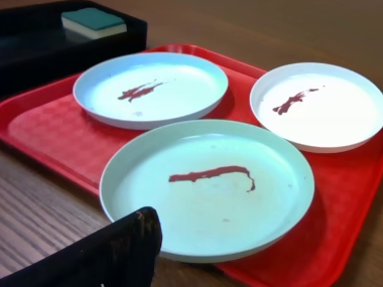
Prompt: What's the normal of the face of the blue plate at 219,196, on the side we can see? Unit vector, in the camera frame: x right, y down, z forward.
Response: [-0.02, -0.80, -0.60]

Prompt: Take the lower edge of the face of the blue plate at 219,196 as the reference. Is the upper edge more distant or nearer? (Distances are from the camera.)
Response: More distant.

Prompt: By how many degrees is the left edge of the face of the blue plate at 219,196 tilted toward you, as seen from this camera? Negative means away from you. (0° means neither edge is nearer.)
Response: 0

